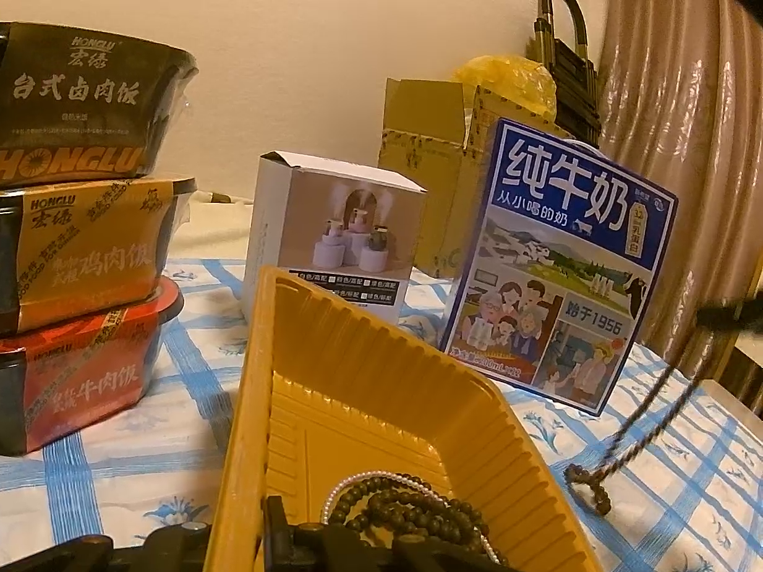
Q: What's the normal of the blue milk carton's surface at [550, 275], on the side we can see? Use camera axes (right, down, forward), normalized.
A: x=-0.10, y=0.23, z=-0.97
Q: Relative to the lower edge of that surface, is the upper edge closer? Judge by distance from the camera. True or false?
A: true
